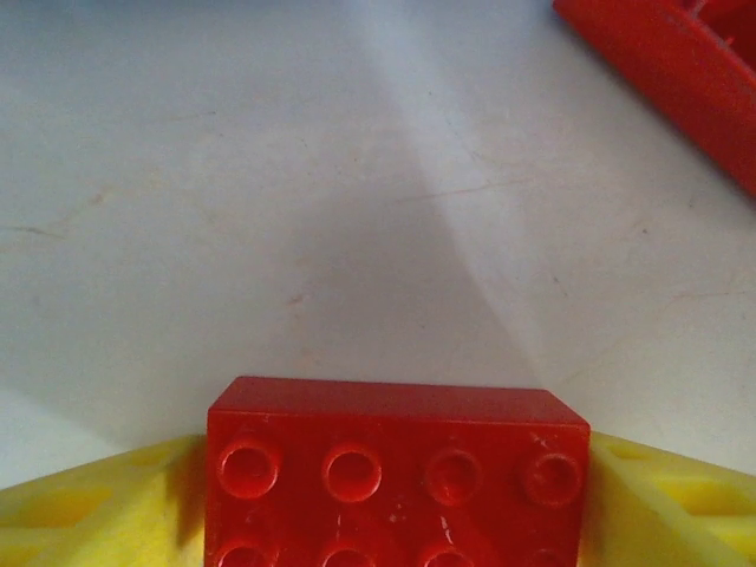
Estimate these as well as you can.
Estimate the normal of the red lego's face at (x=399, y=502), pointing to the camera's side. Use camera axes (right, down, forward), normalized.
(0.03, 0.04, -1.00)
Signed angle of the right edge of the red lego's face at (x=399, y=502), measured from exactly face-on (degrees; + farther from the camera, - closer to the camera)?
5
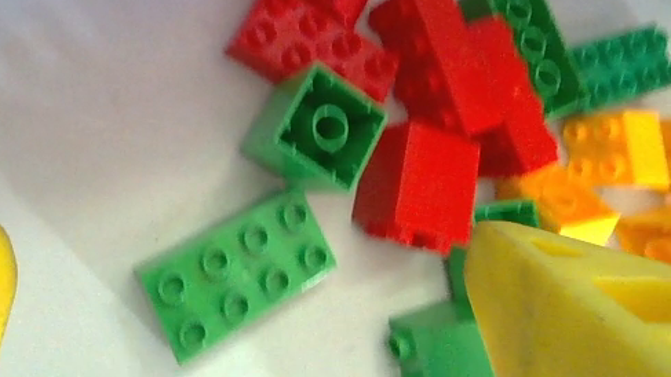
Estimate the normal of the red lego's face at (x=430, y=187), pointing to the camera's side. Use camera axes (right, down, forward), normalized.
(0.43, -0.01, -0.90)
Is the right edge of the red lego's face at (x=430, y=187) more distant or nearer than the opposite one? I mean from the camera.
more distant
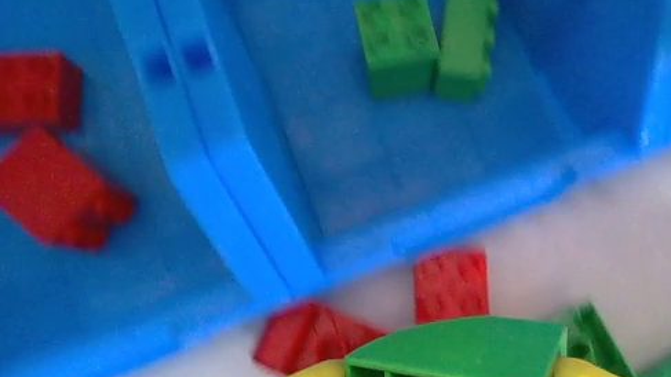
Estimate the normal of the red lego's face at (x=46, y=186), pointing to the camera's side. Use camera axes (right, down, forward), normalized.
(-0.08, -0.18, -0.98)
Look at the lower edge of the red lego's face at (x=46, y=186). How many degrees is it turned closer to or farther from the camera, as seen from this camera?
closer by 12 deg
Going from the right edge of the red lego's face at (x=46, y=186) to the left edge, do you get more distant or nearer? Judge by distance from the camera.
more distant
